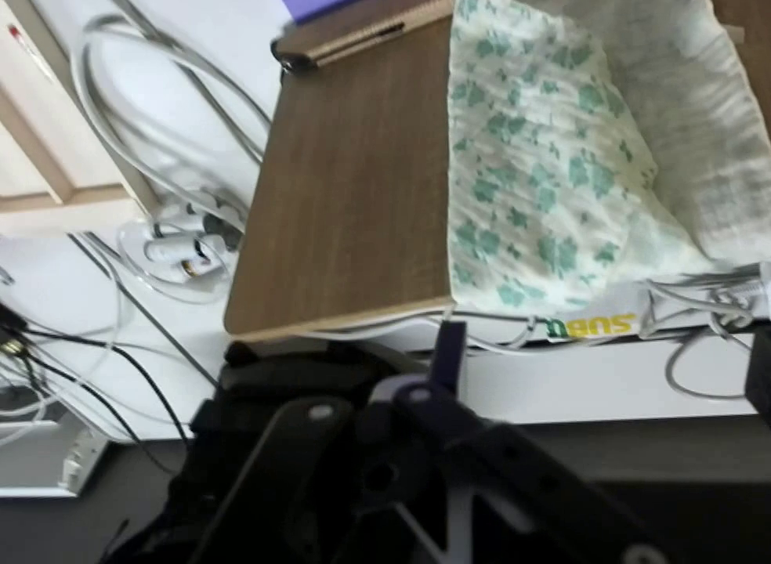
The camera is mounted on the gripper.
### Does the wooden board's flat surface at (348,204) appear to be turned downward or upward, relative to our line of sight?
up

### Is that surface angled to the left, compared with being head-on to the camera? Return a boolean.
true

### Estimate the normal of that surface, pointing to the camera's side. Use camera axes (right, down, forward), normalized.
[-0.56, -0.42, -0.71]

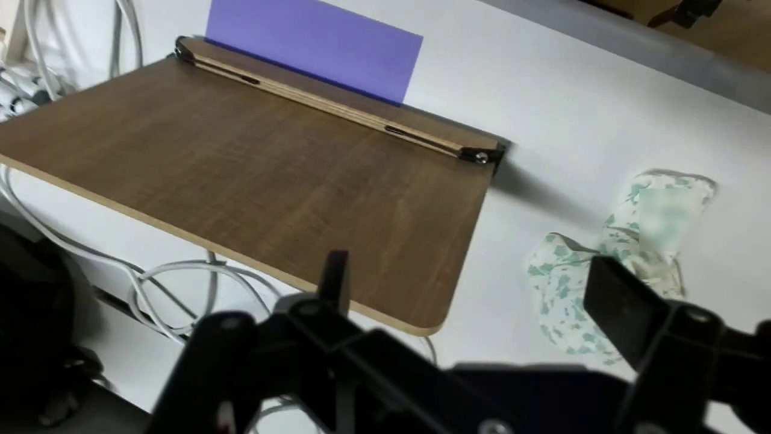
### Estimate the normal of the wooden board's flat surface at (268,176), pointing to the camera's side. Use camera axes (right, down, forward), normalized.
[0.18, -0.76, -0.62]

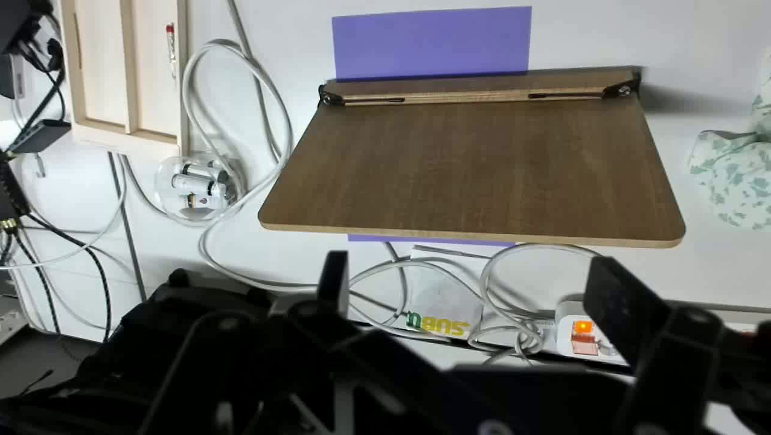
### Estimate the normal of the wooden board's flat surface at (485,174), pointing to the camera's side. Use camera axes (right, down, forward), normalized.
[-0.15, -0.72, -0.68]

